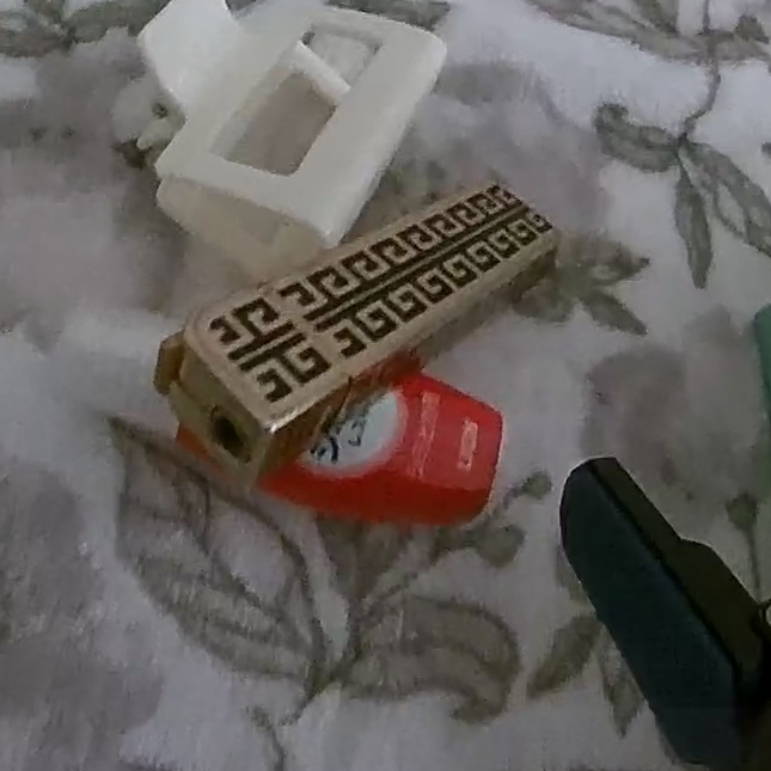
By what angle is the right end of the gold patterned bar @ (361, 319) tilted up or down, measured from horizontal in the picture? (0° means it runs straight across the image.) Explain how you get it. Ends: right (537, 202); left (181, 430)
Result: Up by 33 degrees.
